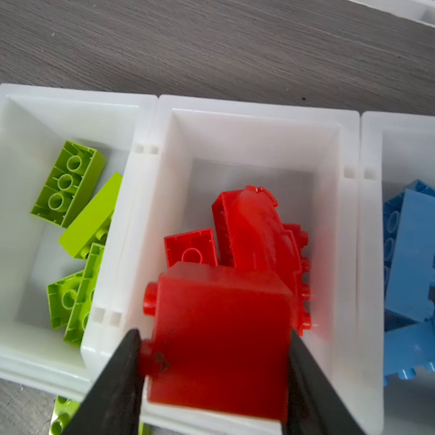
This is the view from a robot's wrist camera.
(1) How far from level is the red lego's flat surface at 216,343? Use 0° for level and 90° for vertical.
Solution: 12°
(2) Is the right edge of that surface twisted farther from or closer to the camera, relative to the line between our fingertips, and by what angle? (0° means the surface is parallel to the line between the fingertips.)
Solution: Closer by 4°
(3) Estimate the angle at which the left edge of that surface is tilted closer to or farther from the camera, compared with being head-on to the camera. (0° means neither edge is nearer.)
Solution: Farther by 3°
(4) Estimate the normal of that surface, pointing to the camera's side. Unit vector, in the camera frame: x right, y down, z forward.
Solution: x=-0.04, y=0.00, z=-1.00
